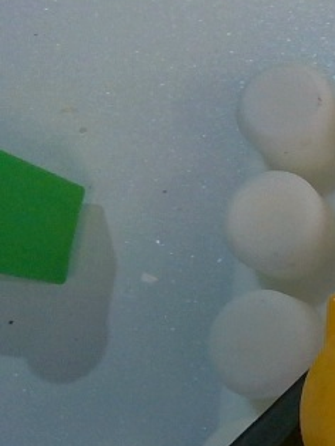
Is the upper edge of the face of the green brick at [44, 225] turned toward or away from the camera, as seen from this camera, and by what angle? Toward by 7°
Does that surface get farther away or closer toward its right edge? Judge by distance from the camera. Farther away
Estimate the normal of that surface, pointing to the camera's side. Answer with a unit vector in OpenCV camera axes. (0.88, 0.08, -0.46)
